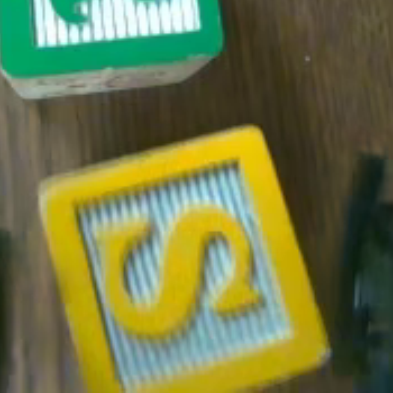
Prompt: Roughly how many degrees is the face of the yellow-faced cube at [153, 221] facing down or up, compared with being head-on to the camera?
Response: up by 1°

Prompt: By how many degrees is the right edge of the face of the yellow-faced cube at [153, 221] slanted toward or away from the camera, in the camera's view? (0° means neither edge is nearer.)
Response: away by 4°

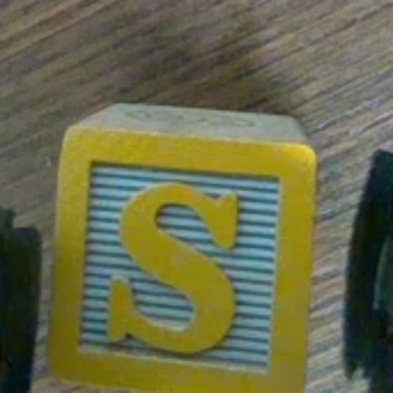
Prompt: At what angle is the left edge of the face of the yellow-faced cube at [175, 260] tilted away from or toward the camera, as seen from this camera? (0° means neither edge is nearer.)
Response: away by 5°

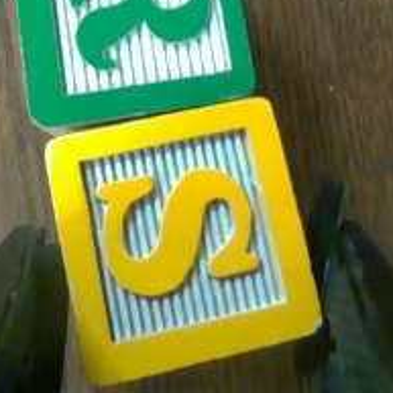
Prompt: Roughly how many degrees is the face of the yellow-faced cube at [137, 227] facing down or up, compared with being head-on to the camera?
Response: down by 6°

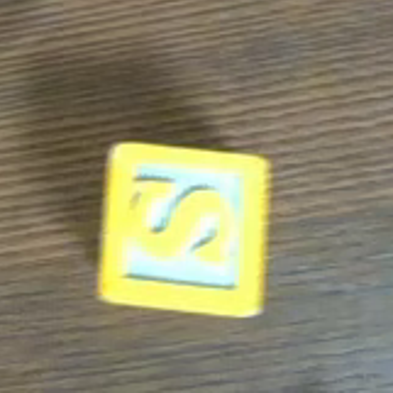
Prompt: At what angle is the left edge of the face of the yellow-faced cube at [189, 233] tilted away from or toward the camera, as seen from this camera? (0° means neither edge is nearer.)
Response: toward by 6°

